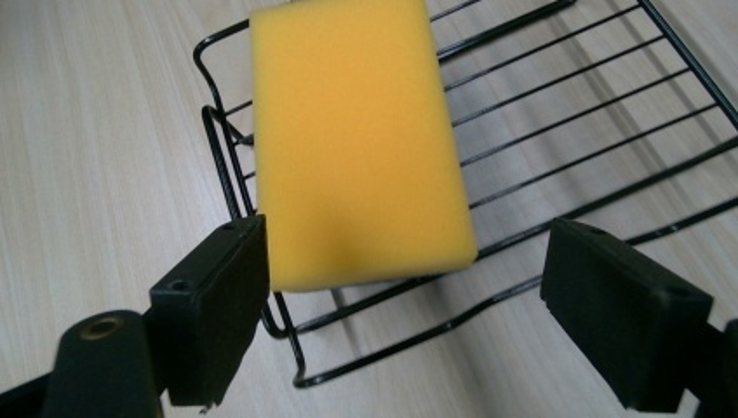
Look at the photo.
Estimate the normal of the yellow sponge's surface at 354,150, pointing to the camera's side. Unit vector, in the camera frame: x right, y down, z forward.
x=-0.14, y=-0.25, z=-0.96

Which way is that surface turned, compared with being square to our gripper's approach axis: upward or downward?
Up.

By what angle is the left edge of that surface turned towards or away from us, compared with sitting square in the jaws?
9 degrees away.

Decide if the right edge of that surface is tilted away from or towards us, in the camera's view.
Towards.

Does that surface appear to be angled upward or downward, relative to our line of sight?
Up.

